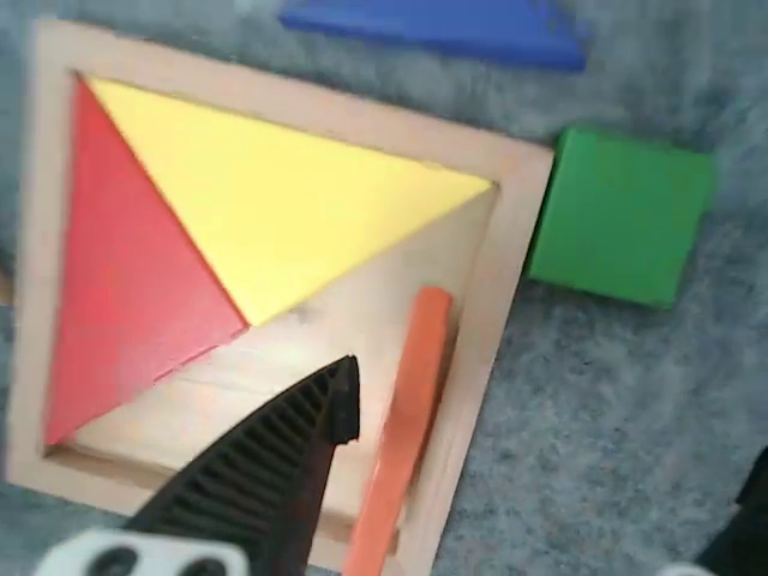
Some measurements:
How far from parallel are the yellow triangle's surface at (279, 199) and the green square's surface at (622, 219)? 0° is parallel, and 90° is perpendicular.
2°.

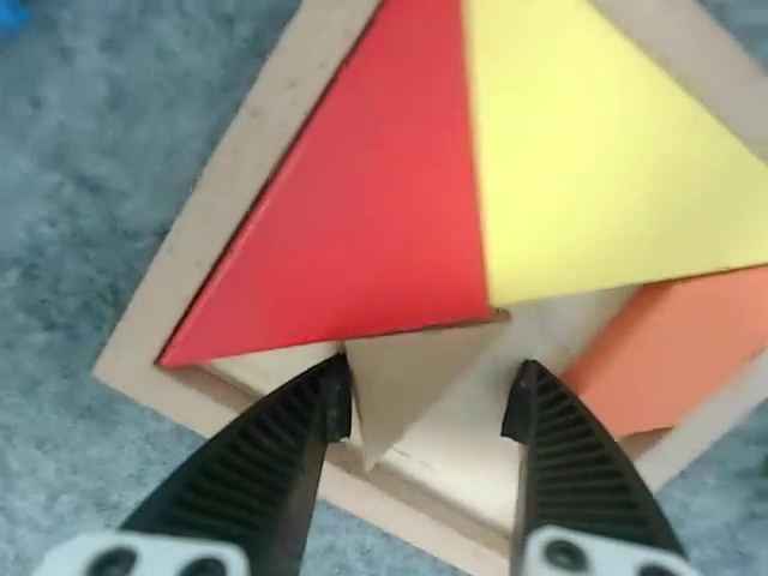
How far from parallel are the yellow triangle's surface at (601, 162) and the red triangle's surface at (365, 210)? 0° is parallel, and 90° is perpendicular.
1°.

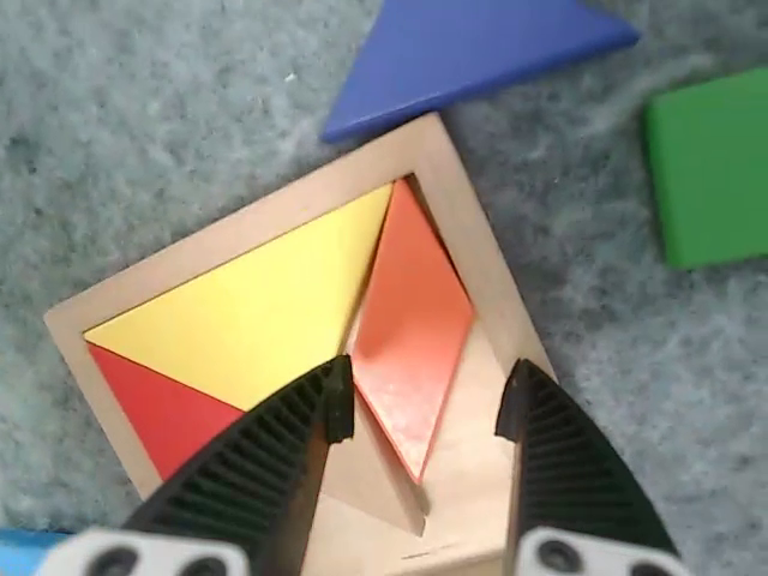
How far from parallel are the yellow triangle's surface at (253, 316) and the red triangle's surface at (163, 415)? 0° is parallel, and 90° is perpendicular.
1°.

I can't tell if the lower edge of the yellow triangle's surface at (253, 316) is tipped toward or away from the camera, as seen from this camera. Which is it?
Away from the camera.

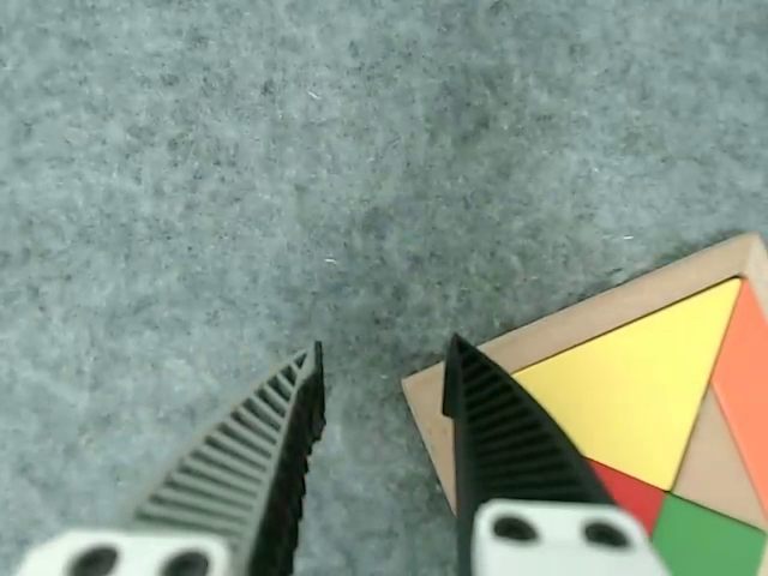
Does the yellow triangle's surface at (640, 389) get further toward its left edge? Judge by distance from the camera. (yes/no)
No.

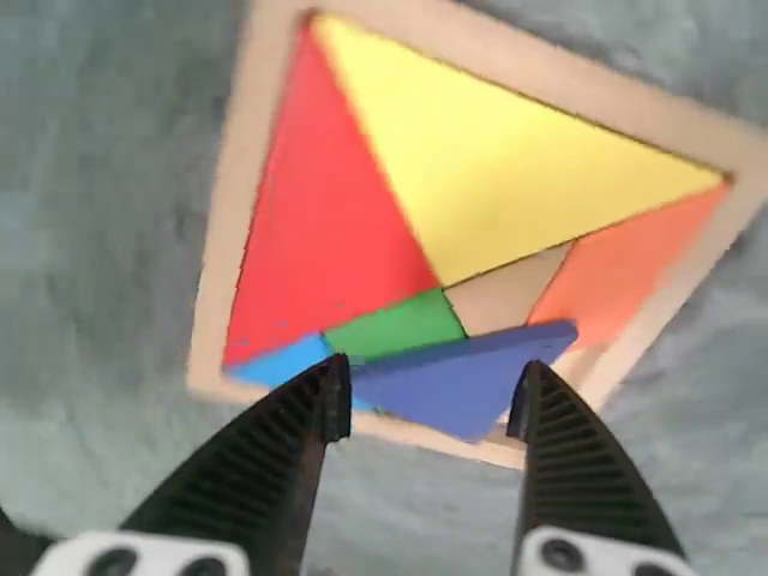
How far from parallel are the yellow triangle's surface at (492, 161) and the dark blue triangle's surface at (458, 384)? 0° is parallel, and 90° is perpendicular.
4°.

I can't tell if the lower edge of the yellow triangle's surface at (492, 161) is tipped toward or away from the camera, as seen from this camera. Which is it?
Away from the camera.

